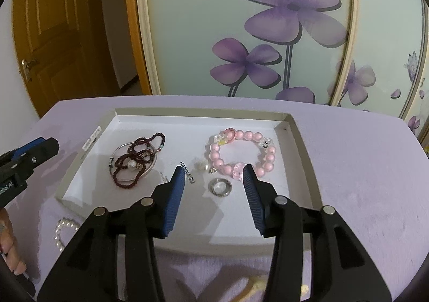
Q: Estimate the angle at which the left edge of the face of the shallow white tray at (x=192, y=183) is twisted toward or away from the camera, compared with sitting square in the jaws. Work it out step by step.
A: Normal (right, down, forward): x=-0.03, y=-0.64, z=-0.77
Line between the fingertips: x=1.00, y=0.00, z=0.01
Result: 2° away.
